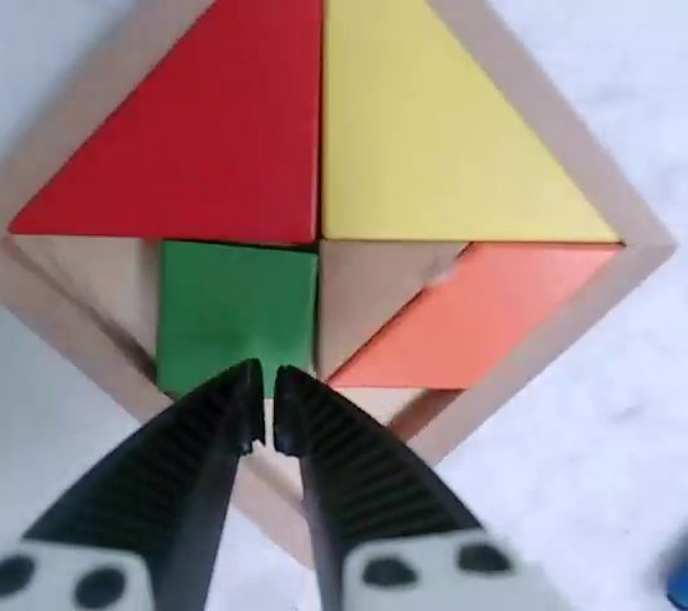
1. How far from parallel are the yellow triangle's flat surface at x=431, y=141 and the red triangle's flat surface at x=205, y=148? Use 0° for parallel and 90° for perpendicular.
2°.
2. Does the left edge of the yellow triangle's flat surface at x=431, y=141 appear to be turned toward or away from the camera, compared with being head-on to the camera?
Toward the camera.
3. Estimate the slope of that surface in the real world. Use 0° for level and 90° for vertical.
3°.
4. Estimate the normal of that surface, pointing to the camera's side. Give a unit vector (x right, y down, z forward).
[0.17, 0.21, -0.96]
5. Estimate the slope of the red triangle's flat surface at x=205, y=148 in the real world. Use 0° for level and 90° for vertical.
5°.
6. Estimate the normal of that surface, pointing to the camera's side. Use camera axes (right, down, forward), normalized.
[0.14, 0.22, -0.97]
